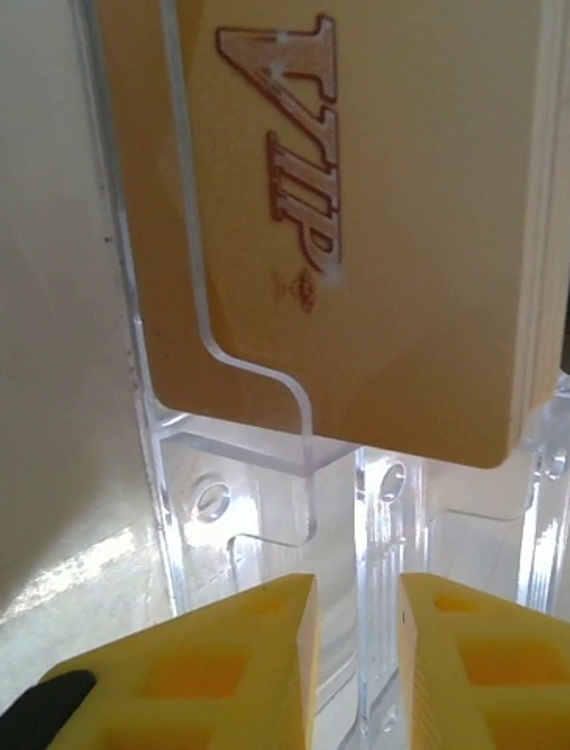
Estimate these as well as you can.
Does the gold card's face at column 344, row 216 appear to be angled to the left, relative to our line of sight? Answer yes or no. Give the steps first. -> Normal (right, down, forward): (-0.48, 0.31, -0.82)
Result: yes
